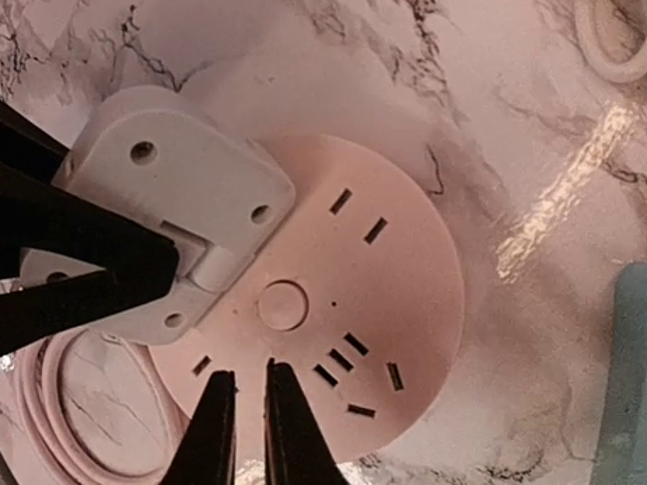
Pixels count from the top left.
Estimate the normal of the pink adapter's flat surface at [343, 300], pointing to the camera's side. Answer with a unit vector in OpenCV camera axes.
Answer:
x=-0.27, y=-0.01, z=-0.96
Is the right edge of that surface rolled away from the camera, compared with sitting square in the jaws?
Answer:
no
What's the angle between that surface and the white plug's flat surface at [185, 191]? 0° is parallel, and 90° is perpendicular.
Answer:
60 deg
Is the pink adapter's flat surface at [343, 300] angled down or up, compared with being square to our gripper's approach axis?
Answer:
up
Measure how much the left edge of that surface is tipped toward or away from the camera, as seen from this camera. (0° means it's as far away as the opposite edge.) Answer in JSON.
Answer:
{"direction": "away", "degrees": 13}
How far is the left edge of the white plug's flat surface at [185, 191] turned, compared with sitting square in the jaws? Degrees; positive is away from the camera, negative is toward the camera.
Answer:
-20
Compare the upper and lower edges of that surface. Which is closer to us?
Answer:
the upper edge
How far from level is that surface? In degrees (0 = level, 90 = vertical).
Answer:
60 deg
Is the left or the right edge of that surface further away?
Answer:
the right edge
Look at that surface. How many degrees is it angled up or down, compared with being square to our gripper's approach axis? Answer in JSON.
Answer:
{"direction": "down", "degrees": 2}
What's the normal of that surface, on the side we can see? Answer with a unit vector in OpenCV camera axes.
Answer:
x=0.48, y=0.58, z=-0.66
